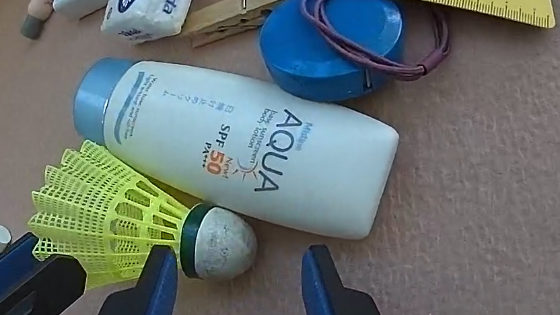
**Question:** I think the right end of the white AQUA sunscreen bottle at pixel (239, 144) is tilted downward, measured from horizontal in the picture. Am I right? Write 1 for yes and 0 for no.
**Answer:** 1

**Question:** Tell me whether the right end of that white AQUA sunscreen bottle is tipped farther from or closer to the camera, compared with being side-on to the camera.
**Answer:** Closer to the camera.

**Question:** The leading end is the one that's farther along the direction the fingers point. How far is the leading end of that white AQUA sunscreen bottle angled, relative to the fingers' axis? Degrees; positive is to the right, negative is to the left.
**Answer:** -56

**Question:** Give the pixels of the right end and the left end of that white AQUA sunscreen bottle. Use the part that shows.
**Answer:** (383, 194) and (94, 94)

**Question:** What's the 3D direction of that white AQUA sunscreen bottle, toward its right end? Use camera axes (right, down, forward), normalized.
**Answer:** [0.86, 0.30, -0.41]

